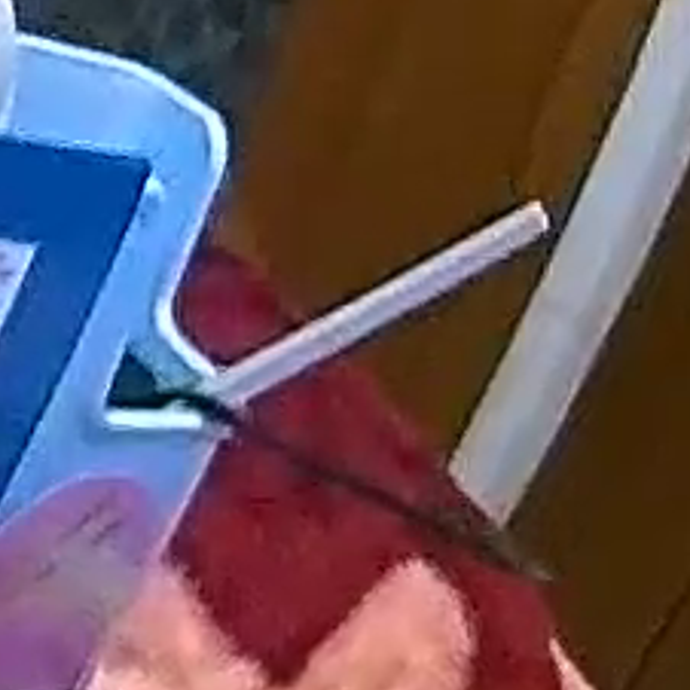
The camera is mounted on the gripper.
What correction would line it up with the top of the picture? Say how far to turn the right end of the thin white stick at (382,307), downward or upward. turn it downward by 28 degrees
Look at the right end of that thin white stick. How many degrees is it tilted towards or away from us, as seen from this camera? away from us by 5 degrees
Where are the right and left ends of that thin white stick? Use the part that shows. (547,215) and (213,397)
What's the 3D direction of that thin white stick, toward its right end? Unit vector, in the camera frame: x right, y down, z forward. (0.90, -0.44, 0.06)
